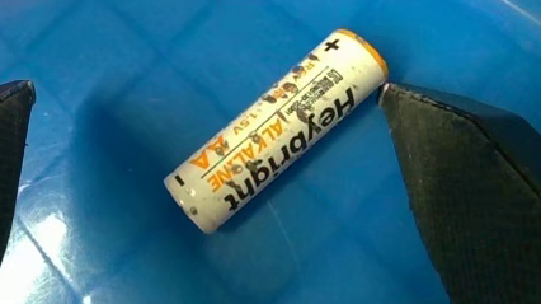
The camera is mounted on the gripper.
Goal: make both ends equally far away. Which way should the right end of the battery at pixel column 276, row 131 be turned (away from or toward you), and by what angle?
Turn it toward me by 11°.
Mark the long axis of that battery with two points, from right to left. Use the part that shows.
column 369, row 44 and column 188, row 214
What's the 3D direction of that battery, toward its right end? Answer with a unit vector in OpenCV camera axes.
(0.71, -0.69, 0.15)
